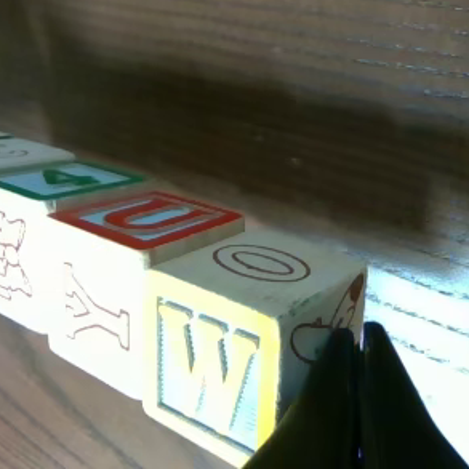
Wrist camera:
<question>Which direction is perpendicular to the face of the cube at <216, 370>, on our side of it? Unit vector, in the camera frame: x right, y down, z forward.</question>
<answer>(-0.60, 0.21, -0.77)</answer>
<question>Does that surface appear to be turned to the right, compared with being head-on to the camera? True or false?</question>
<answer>False.</answer>
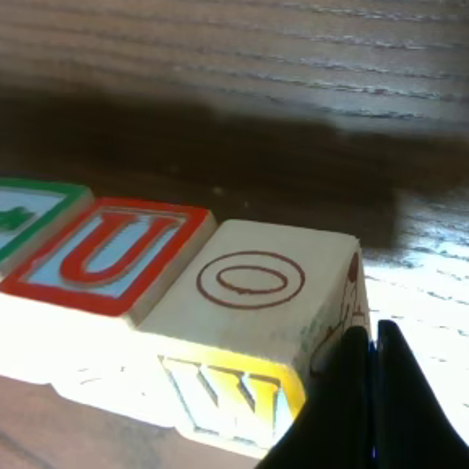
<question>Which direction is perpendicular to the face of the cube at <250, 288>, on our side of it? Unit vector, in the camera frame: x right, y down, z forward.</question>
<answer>(-0.21, -0.76, -0.61)</answer>
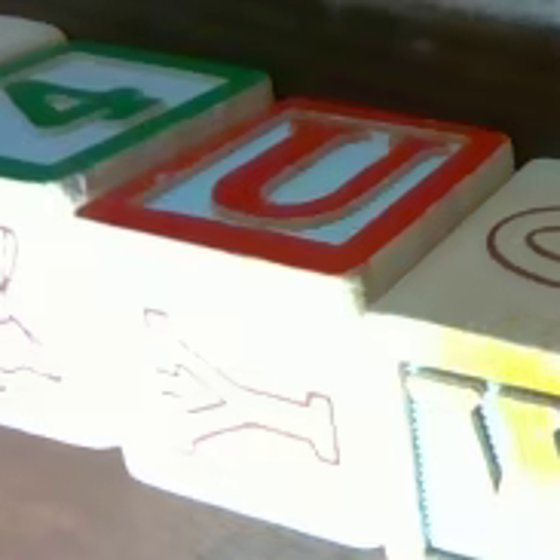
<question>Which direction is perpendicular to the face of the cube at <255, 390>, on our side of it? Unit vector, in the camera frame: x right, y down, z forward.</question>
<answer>(-0.58, 0.50, -0.64)</answer>
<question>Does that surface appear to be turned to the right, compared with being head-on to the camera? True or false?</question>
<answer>False.</answer>
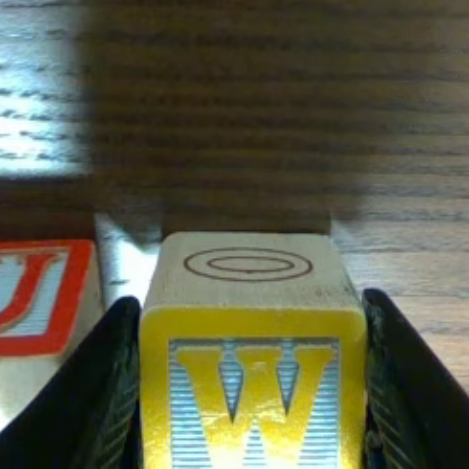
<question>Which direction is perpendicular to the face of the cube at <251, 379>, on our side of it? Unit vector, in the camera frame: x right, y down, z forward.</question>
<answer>(0.05, 0.22, -0.97)</answer>
